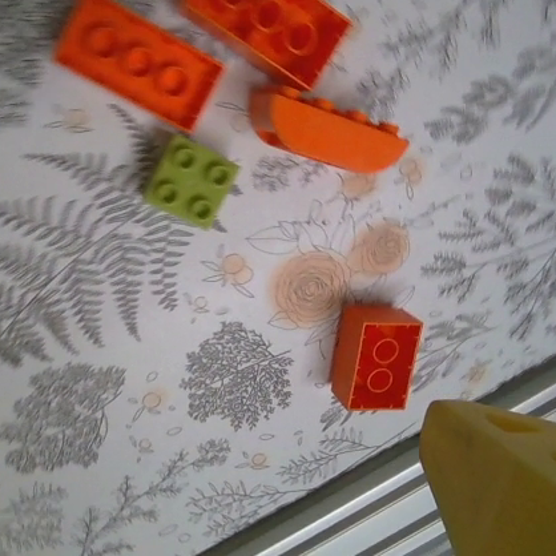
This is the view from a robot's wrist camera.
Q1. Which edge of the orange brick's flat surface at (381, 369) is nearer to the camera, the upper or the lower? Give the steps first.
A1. Normal (right, down, forward): (0.30, 0.30, -0.90)
Result: upper

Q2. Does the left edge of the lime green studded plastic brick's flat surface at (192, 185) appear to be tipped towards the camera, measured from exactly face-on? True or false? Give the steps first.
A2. Normal (right, down, forward): (0.32, 0.29, -0.90)
Result: true

